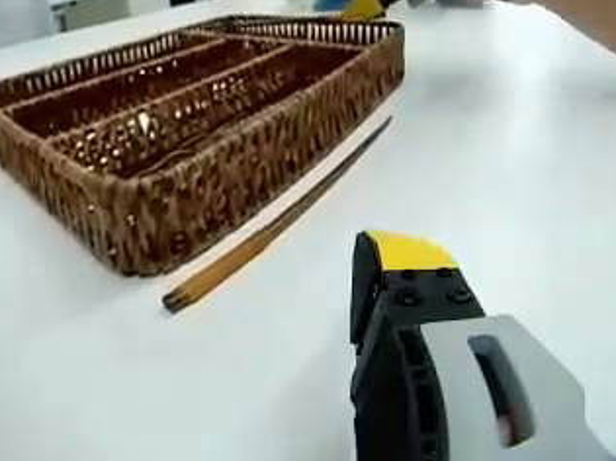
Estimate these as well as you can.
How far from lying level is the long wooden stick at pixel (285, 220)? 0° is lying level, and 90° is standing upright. 1°
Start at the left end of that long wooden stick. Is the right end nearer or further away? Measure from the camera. further away
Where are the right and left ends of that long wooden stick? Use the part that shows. (391, 117) and (165, 307)
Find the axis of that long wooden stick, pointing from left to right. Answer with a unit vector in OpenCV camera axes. (0.53, -0.50, 0.68)
